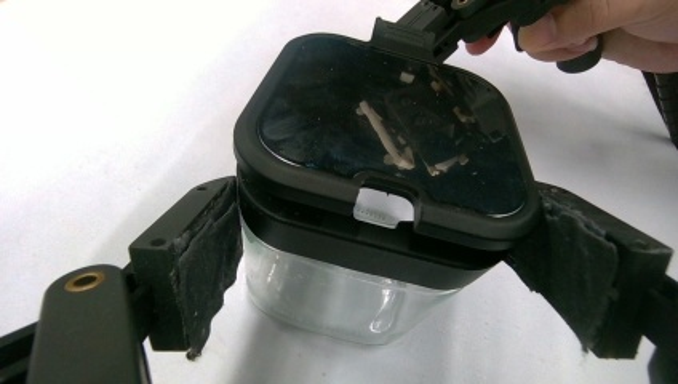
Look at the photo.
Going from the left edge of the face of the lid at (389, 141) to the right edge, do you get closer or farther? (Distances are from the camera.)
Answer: farther
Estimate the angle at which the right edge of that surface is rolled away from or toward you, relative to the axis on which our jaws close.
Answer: away by 9°
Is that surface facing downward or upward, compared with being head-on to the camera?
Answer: up
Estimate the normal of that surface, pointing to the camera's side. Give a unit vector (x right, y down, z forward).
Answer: [0.16, -0.58, -0.80]
